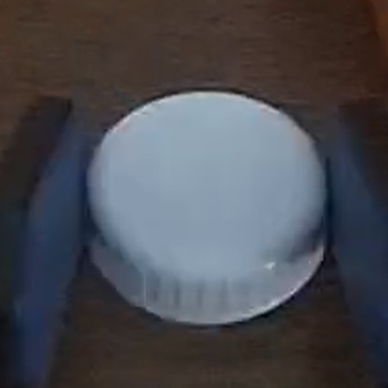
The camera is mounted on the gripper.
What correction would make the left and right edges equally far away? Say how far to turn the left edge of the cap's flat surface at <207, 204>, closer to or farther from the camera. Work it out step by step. Normal (right, down, forward): (0.02, -0.55, -0.83)
Result: turn it farther from the camera by 2°
